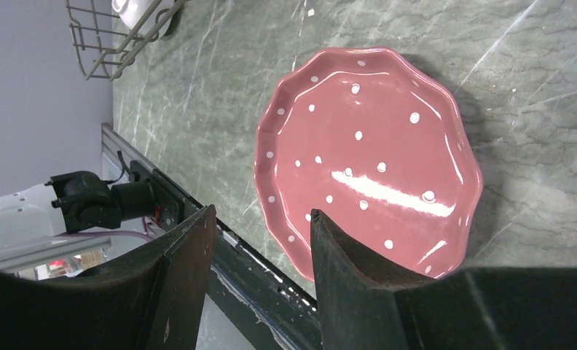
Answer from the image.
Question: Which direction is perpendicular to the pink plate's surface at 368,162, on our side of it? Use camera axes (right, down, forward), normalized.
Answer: [-0.70, 0.14, -0.70]

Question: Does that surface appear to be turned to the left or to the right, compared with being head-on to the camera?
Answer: left

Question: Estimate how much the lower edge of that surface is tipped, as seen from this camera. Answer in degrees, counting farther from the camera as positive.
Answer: 7

